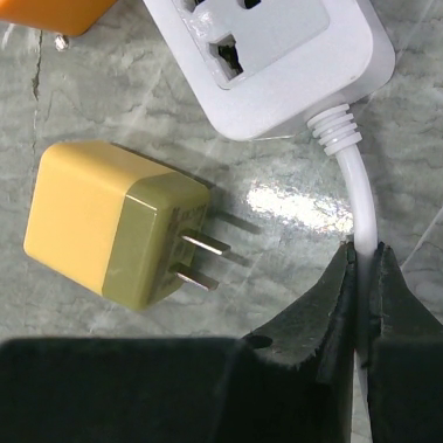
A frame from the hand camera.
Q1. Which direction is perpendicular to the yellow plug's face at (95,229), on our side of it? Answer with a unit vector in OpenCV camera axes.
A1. x=-0.50, y=0.21, z=-0.84

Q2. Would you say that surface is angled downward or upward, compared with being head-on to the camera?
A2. down

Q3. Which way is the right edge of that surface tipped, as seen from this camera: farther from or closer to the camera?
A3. closer

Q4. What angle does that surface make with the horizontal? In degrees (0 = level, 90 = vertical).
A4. 2°

